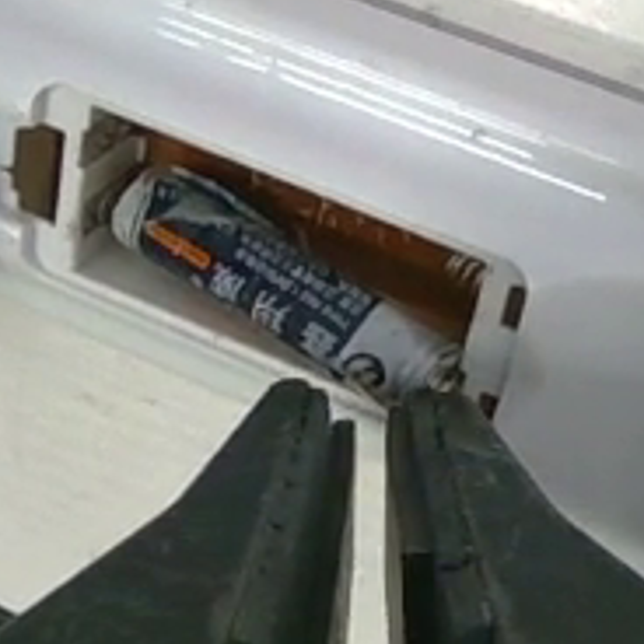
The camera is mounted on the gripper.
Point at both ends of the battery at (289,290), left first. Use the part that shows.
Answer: (127,182) and (450,397)
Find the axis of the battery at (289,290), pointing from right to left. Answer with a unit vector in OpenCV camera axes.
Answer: (-0.79, -0.53, 0.31)
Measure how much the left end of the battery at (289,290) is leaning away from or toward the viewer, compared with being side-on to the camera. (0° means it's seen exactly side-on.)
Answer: away from the viewer by 20 degrees
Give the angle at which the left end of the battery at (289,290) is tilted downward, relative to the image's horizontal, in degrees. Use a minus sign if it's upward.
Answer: -34
